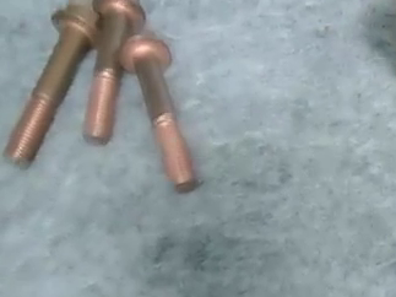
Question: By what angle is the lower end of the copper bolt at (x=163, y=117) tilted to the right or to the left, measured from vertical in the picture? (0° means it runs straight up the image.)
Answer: 17 degrees right

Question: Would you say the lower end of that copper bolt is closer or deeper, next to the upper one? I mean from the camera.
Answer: closer

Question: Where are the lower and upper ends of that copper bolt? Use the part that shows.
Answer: (x=186, y=191) and (x=139, y=35)

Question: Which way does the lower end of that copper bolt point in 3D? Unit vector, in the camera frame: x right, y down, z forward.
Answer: [0.19, 0.72, -0.66]

